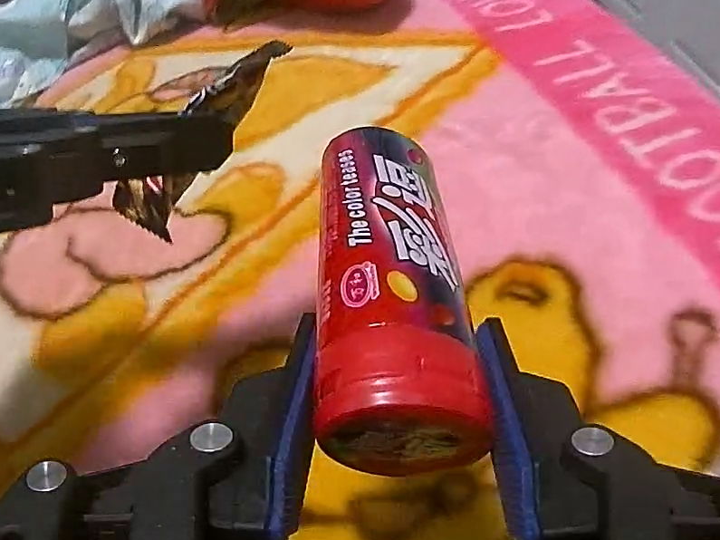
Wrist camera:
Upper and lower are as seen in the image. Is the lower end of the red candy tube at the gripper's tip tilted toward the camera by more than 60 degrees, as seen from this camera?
no

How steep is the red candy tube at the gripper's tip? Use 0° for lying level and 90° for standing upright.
3 degrees

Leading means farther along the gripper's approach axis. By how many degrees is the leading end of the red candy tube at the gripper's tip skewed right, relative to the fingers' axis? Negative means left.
-4

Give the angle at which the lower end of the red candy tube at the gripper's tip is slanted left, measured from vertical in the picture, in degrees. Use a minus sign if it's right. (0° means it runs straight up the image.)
-4

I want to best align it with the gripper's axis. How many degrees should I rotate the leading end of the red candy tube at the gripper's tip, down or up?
turn it 22 degrees down

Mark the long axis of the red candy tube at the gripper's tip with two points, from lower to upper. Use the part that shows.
404,475 and 380,126

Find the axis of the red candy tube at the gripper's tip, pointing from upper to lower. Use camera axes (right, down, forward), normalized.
x=0.01, y=0.70, z=-0.71

